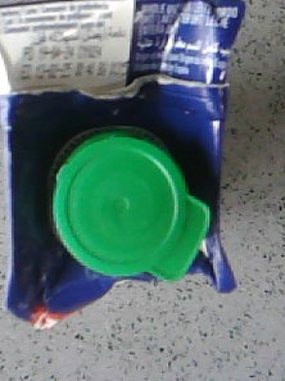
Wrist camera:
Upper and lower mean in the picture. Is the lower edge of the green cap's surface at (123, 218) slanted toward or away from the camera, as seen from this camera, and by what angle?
away by 8°

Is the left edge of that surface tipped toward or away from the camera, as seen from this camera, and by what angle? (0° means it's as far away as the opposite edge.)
away by 5°

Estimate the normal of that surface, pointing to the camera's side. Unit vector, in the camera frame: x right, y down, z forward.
x=-0.05, y=0.10, z=-0.99

